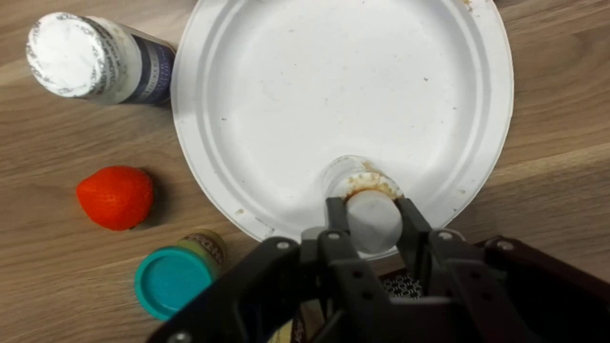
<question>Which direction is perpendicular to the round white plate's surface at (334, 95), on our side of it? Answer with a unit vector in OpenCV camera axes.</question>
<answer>(-0.07, 0.21, -0.98)</answer>
